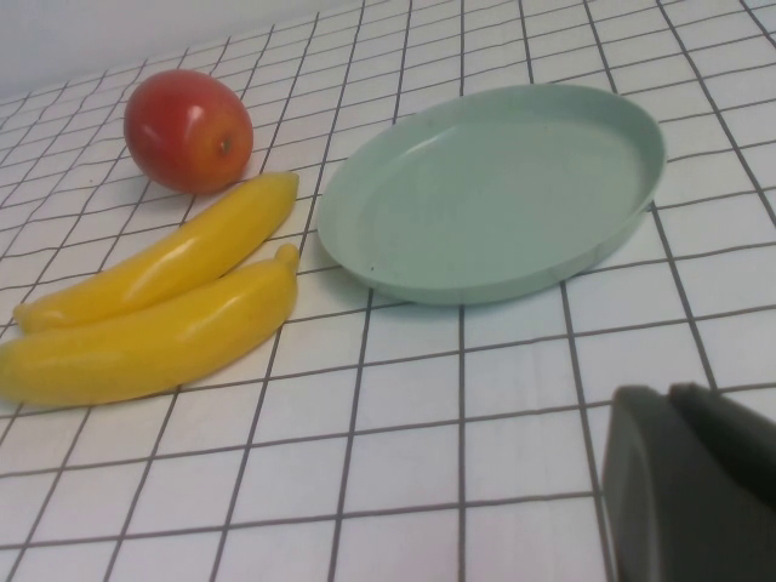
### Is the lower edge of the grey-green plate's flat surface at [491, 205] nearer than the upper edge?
yes

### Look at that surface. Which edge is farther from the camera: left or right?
left

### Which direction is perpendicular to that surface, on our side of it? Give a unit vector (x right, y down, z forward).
(-0.30, -0.71, -0.64)

